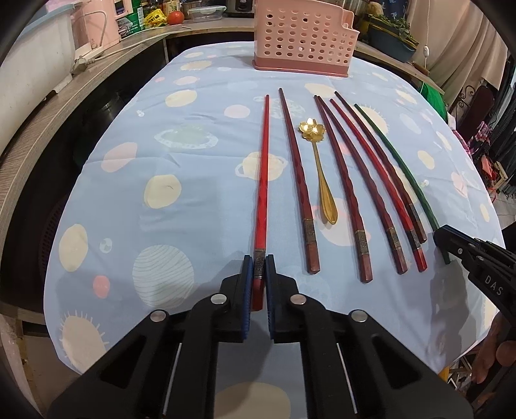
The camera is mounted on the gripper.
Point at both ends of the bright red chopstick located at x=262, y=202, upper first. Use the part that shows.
x=267, y=94 and x=256, y=310
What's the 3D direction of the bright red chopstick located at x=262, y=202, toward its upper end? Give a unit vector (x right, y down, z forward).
x=0.05, y=-0.87, z=0.48
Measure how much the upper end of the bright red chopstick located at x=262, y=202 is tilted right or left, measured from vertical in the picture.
3° right
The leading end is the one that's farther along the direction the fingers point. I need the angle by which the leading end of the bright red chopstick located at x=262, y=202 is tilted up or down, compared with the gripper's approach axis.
46° up
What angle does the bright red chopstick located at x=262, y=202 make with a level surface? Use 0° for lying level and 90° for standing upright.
0°
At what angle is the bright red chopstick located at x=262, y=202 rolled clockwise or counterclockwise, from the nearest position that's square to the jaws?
4° clockwise
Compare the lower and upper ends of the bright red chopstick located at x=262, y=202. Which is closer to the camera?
lower
